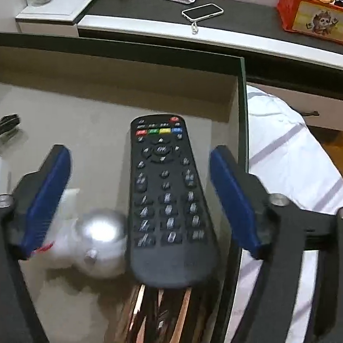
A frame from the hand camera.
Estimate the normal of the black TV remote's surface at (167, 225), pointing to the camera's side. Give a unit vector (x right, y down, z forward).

[-0.04, -0.70, -0.72]

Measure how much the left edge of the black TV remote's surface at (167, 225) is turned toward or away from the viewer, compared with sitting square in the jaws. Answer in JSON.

{"direction": "away", "degrees": 7}

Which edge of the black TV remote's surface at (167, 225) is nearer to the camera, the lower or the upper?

the lower edge

